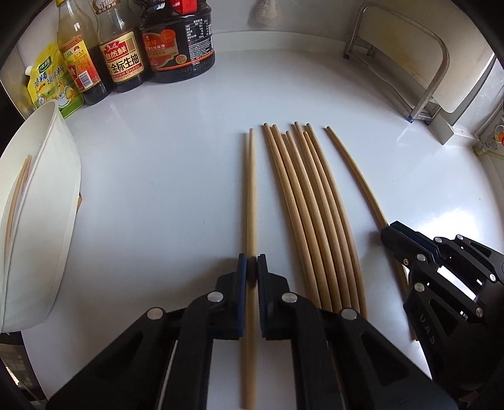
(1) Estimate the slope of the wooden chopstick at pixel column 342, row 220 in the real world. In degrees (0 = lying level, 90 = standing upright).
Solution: 1°.
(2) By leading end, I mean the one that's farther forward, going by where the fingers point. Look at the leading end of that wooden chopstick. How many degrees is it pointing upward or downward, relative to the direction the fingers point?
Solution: 52° up.
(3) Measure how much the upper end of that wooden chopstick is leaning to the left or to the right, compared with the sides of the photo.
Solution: 17° left.
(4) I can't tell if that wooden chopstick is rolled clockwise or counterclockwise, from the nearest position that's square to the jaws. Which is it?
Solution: CCW.
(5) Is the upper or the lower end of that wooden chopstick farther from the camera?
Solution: Upper.
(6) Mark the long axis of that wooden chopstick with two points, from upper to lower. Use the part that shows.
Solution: column 304, row 125 and column 364, row 318
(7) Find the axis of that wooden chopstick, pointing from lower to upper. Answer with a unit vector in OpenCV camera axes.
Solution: (-0.17, -0.90, 0.41)
